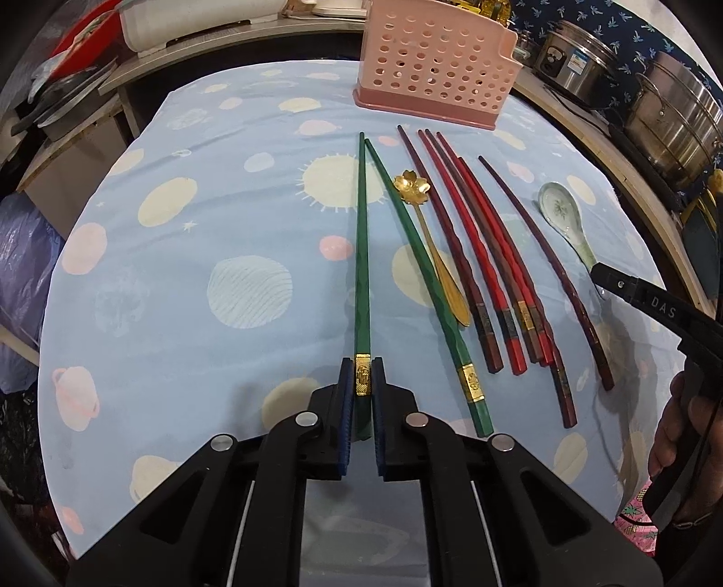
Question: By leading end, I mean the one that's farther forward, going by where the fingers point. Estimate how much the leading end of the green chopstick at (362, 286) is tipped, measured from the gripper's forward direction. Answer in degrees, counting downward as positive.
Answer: -45

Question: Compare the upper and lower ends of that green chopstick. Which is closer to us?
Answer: Lower.

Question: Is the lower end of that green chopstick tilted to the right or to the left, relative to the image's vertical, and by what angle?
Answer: 0°.

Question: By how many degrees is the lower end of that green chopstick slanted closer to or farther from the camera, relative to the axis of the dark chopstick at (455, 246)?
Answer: Closer by 3°.

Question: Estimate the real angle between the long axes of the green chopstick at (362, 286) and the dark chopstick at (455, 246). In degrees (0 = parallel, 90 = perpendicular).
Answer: 9°.

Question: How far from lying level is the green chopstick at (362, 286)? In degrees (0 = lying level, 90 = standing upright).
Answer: 2°.

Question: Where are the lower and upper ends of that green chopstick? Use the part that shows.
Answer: (363, 439) and (361, 132)

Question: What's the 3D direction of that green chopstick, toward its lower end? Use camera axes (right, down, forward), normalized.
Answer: (0.00, 0.87, -0.50)

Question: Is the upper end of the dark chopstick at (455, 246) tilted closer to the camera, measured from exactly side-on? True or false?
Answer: False.

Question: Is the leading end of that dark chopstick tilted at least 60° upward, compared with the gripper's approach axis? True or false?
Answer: False.

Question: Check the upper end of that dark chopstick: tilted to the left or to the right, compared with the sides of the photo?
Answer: Left.

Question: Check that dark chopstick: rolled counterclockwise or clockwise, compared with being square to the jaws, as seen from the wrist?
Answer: CCW.

